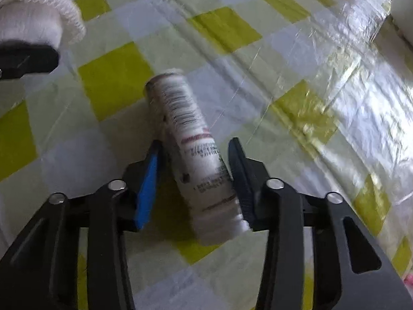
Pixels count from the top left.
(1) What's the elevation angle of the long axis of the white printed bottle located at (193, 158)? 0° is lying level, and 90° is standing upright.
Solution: 4 degrees
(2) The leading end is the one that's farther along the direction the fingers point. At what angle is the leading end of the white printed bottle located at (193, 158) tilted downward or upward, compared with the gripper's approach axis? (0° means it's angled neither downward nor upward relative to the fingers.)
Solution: up by 43 degrees
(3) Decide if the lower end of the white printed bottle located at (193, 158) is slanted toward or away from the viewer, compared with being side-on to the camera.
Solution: toward
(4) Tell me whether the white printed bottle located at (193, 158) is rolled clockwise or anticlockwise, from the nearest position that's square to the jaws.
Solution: anticlockwise
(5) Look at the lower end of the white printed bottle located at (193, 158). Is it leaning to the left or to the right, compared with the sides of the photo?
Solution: right
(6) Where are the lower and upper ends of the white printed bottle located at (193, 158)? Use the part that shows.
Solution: (228, 241) and (161, 72)
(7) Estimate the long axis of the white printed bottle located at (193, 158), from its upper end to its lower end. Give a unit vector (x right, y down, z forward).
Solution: (0.37, 0.90, -0.23)
